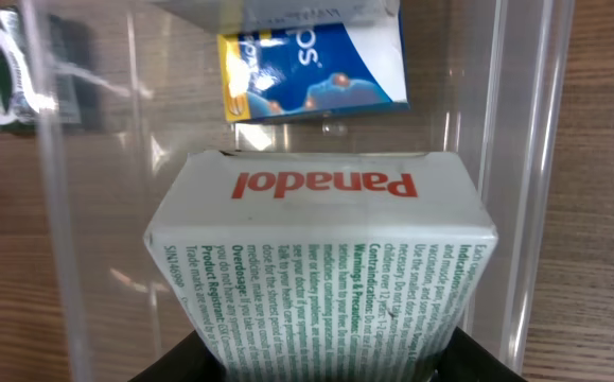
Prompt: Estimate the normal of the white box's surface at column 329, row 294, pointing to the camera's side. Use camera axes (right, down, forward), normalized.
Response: x=-0.06, y=0.53, z=-0.85

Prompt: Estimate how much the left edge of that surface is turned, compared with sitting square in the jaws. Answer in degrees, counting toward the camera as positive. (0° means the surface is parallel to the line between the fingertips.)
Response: 1

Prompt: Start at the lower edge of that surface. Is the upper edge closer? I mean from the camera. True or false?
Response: True

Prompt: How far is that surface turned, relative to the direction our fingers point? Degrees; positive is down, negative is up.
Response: 7

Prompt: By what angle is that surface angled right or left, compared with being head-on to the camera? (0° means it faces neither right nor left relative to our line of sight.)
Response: 0 degrees

